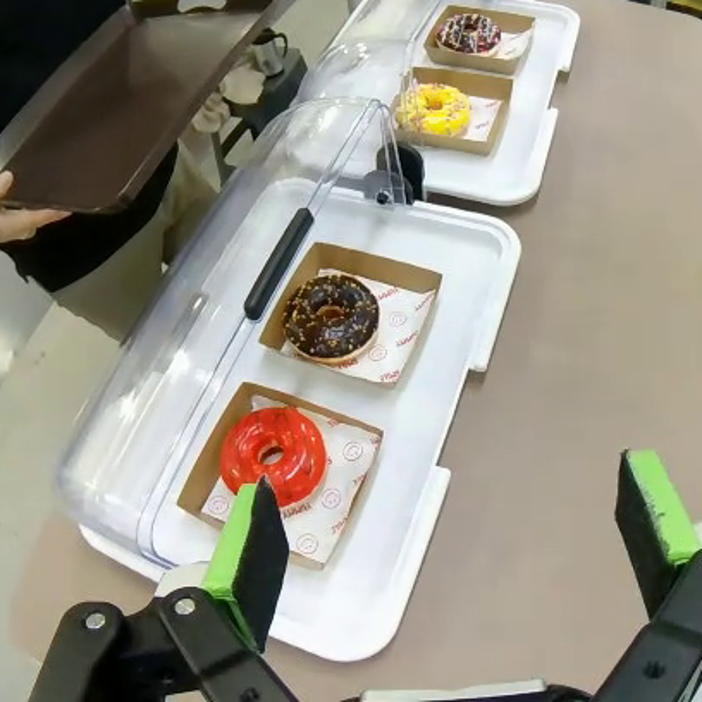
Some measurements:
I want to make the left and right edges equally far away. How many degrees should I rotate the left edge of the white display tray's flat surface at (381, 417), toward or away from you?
turn it 4 degrees toward me
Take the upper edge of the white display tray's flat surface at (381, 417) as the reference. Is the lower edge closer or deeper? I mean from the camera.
closer
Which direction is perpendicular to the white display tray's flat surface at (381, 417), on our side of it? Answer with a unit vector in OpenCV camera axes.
[-0.11, -0.49, -0.87]
